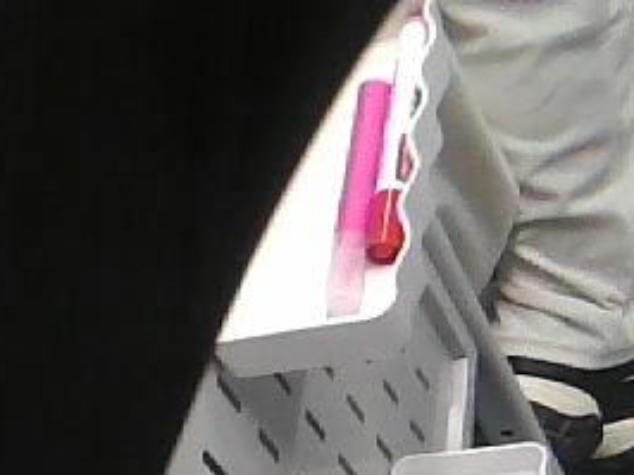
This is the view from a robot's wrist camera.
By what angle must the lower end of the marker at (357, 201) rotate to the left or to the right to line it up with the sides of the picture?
Turn it right by 9 deg
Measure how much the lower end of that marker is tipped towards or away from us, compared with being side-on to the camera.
Towards by 42 deg
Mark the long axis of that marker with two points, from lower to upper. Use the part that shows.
(338, 317) and (377, 79)
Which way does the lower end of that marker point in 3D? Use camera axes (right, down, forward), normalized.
x=-0.12, y=0.76, z=-0.64
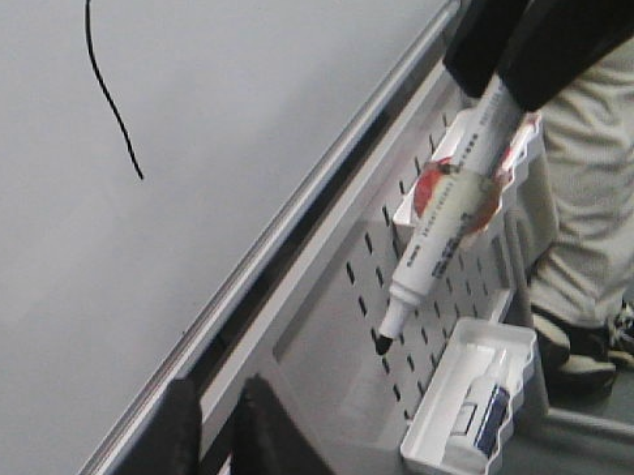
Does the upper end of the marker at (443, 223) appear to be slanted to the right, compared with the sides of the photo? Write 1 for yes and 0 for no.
1
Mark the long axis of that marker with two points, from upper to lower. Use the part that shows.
(515, 83) and (377, 353)
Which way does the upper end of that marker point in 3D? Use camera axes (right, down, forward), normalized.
x=0.40, y=-0.90, z=-0.17
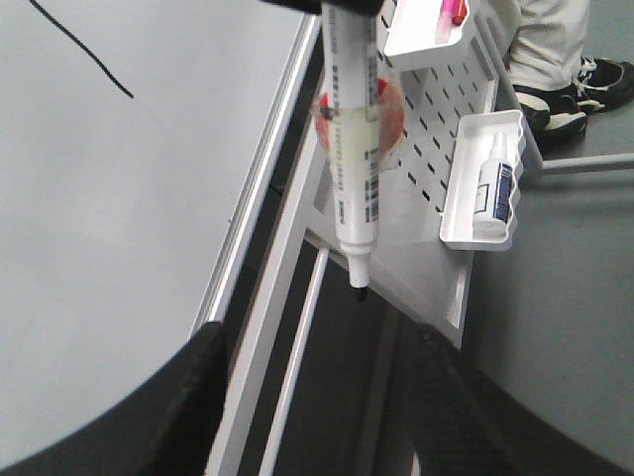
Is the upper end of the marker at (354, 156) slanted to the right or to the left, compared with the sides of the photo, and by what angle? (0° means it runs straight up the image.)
Left by 2 deg
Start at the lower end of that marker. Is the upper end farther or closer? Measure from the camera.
Closer
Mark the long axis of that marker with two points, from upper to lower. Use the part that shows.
(348, 1) and (360, 298)
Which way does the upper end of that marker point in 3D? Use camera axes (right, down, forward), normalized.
x=-0.07, y=-0.85, z=-0.52
